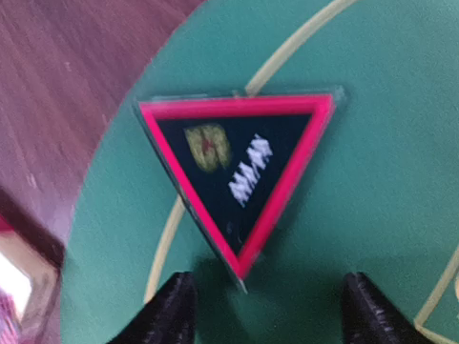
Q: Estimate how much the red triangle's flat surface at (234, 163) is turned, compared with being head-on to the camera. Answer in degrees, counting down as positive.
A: -5
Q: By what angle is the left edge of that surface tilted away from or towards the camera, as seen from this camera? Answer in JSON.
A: {"direction": "away", "degrees": 6}
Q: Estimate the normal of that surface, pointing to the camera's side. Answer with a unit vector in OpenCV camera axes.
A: x=-0.12, y=-0.07, z=-0.99
